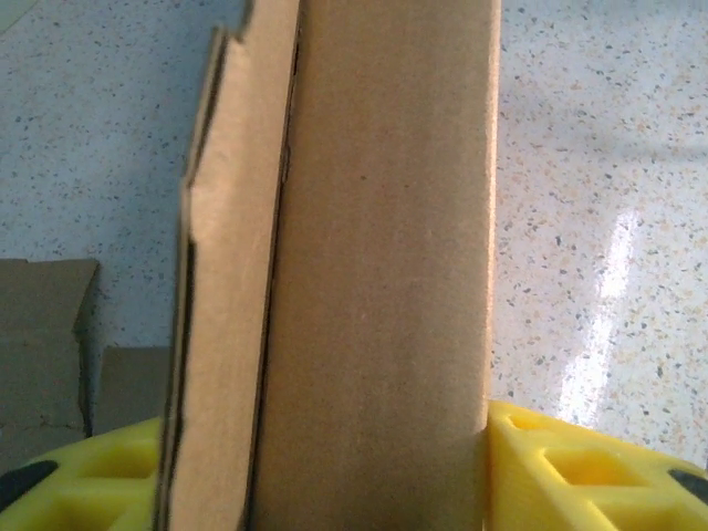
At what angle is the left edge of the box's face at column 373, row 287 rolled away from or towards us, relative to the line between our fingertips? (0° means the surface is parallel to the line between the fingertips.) 0 degrees
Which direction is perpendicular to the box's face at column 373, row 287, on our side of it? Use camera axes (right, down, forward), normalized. x=-0.03, y=-0.16, z=-0.99
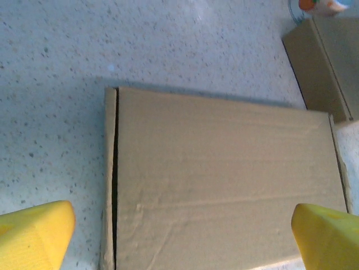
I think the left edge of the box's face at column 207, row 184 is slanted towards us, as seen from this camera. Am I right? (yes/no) Yes
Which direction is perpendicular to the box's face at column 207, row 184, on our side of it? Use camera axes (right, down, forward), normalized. x=0.37, y=-0.21, z=-0.90
